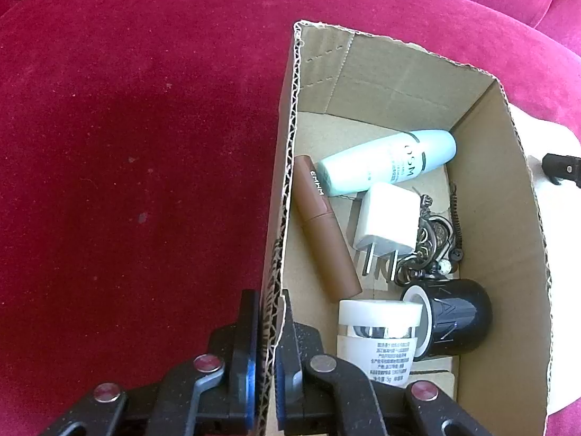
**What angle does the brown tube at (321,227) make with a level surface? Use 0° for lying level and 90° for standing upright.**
9 deg.

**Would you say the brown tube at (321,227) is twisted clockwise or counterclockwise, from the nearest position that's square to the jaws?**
Counterclockwise.

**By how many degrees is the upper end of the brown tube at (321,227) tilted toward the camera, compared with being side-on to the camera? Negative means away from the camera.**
-6

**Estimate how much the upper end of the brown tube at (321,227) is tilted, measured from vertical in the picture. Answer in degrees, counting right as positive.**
-19

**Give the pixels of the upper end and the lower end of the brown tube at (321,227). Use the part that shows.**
(296,156) and (345,299)

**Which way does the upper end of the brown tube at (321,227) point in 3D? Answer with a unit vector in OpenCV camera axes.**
[-0.31, -0.94, 0.16]

